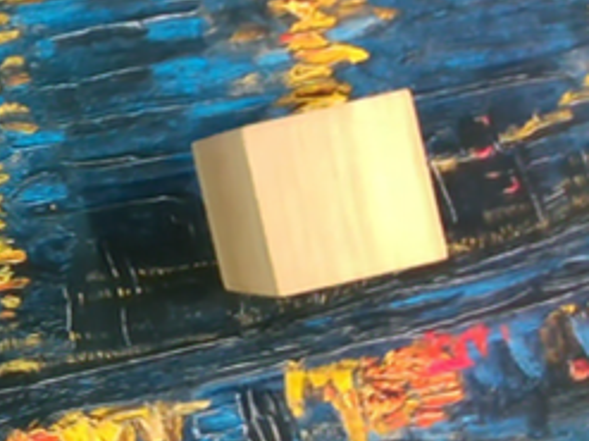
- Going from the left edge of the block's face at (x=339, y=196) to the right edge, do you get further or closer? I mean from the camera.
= further
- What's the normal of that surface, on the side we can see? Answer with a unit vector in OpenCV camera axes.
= [0.36, -0.01, -0.93]
